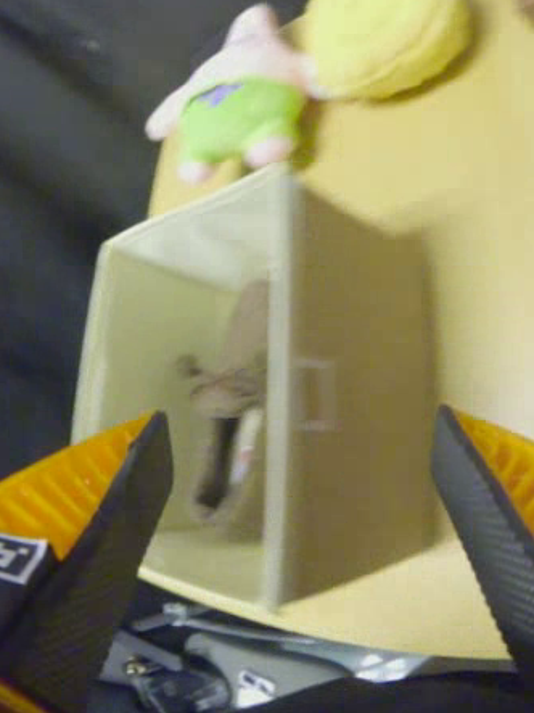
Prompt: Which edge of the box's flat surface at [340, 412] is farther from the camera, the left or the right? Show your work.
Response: Normal (right, down, forward): [0.75, -0.09, -0.66]
Result: right

